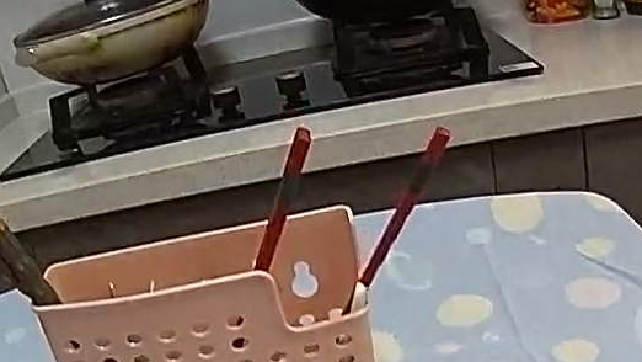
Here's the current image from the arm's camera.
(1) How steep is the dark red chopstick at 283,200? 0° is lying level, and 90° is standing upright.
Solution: 62°
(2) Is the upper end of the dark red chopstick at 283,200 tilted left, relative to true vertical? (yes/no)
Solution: no
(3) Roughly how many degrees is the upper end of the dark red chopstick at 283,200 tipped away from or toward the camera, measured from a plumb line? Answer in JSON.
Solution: {"direction": "toward", "degrees": 6}
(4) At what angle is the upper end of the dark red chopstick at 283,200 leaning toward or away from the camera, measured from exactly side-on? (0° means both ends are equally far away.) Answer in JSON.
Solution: {"direction": "toward", "degrees": 24}
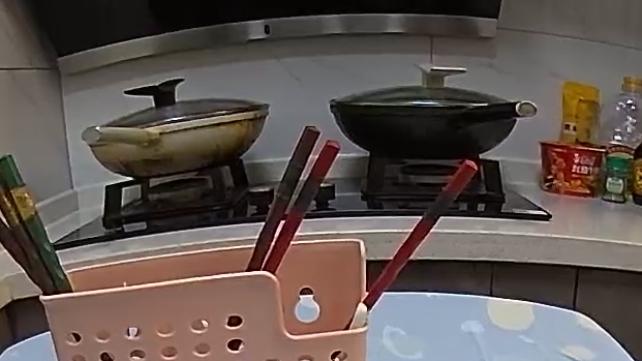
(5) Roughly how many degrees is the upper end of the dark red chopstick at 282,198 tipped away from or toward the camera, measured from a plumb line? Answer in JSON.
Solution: {"direction": "toward", "degrees": 5}
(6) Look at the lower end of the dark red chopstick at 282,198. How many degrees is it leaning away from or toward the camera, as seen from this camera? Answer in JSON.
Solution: {"direction": "away", "degrees": 12}
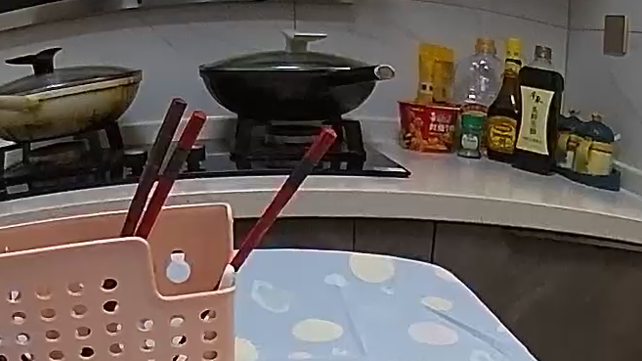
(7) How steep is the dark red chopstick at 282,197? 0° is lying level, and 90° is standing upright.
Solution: 56°
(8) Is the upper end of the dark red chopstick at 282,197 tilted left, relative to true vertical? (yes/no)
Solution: no
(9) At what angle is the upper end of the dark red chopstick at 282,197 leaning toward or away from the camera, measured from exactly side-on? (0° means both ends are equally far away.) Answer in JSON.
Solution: {"direction": "toward", "degrees": 23}
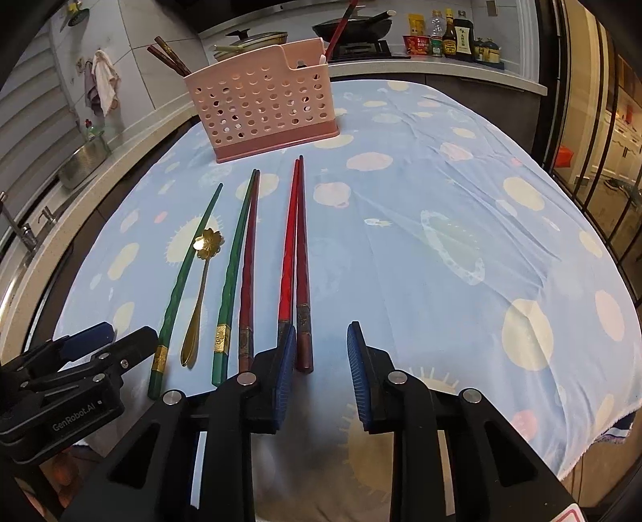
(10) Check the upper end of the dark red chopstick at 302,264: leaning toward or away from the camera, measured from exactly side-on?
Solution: away
